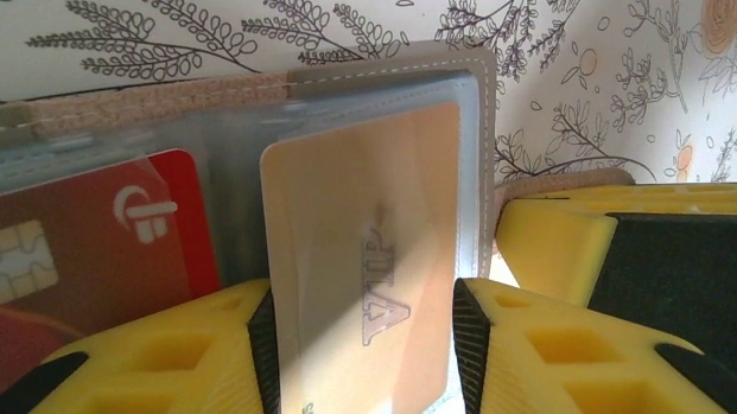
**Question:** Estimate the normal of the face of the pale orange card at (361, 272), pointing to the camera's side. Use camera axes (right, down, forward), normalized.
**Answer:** (0.65, 0.28, -0.70)

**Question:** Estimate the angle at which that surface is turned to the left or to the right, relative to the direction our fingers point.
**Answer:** right by 41°

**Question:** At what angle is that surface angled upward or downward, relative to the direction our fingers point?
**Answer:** up by 12°

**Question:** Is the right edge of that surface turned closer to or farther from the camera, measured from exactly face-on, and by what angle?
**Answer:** farther by 44°

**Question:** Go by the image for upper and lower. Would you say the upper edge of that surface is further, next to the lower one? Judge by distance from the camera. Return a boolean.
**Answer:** false

